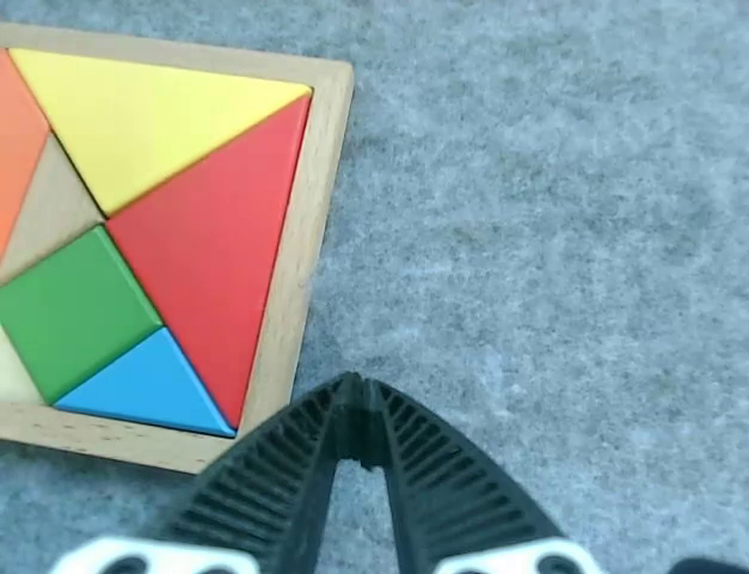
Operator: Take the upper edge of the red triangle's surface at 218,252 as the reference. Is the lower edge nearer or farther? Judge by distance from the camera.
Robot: nearer
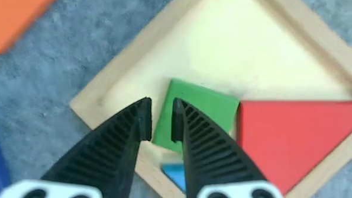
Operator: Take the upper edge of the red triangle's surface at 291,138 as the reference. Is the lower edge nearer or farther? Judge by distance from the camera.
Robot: farther
